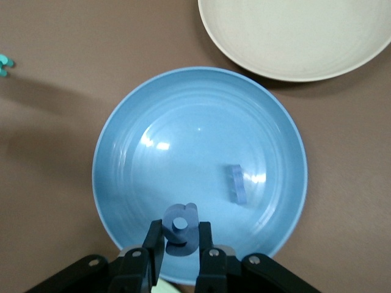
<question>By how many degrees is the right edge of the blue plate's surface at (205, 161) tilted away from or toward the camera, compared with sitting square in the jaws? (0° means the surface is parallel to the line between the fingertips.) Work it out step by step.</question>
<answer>Normal (right, down, forward): x=-0.13, y=-0.13, z=-0.98
Line between the fingertips: x=1.00, y=-0.01, z=0.00
Result: Toward by 7°</answer>
